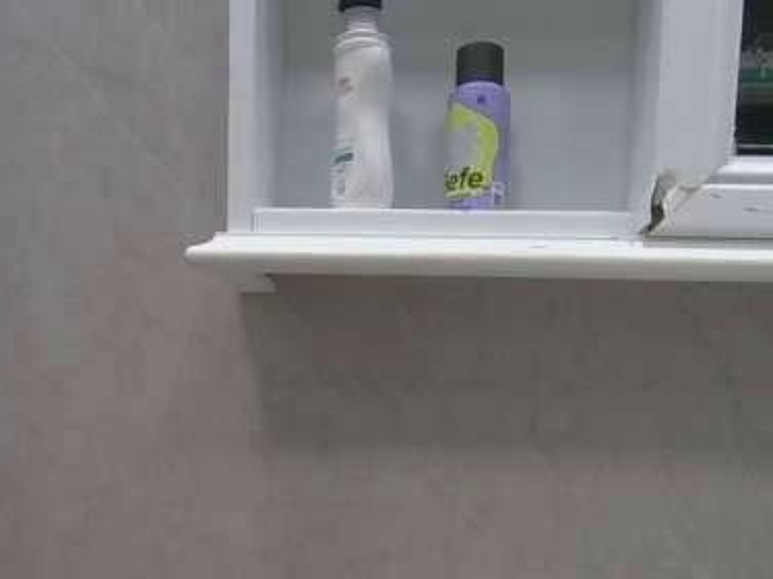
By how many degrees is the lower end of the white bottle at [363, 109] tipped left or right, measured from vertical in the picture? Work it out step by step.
Ends: lower [361, 208]; upper [365, 0]
Result: left by 1 degree
